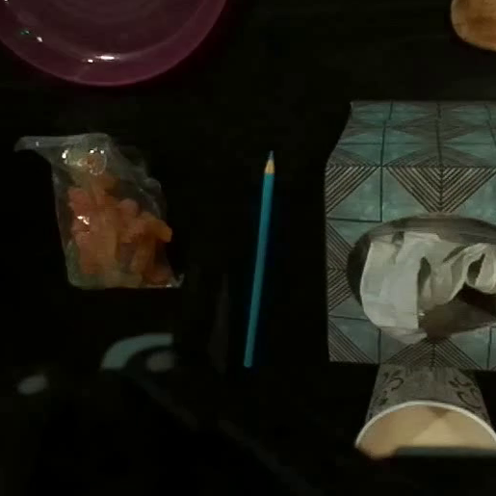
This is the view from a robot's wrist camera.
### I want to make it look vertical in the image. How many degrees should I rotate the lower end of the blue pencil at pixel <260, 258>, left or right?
turn it right by 6°

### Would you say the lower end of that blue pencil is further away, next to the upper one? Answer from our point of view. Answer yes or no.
yes

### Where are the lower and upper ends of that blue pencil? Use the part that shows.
<248, 367> and <272, 151>

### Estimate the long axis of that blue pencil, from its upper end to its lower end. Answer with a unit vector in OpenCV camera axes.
x=-0.09, y=0.89, z=0.45

